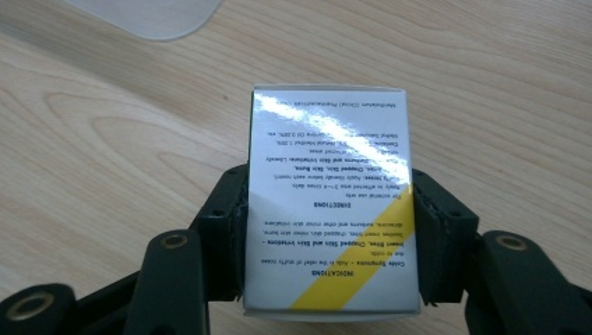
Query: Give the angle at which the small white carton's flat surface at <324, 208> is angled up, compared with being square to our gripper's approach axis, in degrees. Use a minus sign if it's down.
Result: 32
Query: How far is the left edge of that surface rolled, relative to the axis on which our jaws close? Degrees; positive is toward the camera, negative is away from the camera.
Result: -2
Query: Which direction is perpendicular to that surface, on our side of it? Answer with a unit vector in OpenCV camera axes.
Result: x=-0.02, y=-0.24, z=-0.97
